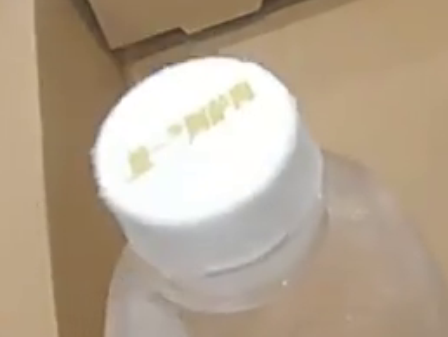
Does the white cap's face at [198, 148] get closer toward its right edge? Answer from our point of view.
yes
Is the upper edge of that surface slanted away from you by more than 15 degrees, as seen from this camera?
yes
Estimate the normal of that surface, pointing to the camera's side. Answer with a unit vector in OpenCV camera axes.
[-0.18, -0.49, -0.85]
